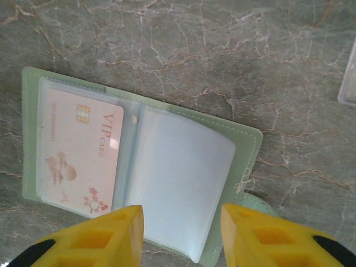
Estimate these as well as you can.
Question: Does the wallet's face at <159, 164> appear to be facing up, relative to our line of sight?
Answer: No

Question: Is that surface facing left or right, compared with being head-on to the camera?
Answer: Left

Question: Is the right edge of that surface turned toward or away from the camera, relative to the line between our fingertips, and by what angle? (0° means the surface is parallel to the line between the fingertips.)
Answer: 9 degrees toward

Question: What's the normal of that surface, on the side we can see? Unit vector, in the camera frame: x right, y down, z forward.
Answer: (-0.17, 0.24, -0.96)

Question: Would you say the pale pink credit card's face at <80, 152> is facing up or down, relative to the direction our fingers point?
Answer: Up

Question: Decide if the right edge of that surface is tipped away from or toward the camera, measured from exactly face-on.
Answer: Toward

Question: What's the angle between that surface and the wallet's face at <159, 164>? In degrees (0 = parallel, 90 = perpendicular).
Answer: 2 degrees

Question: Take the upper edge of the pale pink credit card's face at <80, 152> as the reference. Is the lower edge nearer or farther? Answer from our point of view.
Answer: Farther

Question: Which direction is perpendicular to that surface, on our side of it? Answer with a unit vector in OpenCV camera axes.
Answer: (-0.17, 0.28, -0.95)

